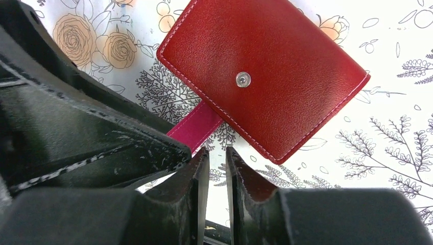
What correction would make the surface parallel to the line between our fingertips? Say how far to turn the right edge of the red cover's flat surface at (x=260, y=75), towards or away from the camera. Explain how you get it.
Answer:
Normal (right, down, forward): (-0.19, 0.17, -0.97)
Line between the fingertips: (1.00, -0.01, -0.02)
Result: Turn it away from the camera by 10 deg
